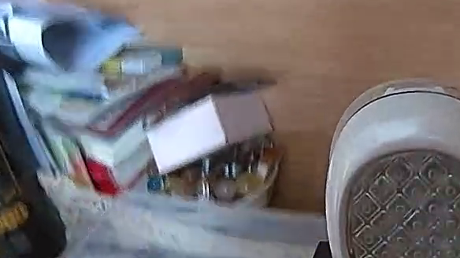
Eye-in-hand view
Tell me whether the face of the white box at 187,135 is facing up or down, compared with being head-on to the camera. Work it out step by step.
Normal (right, down, forward): [-0.49, 0.26, -0.83]
Result: down
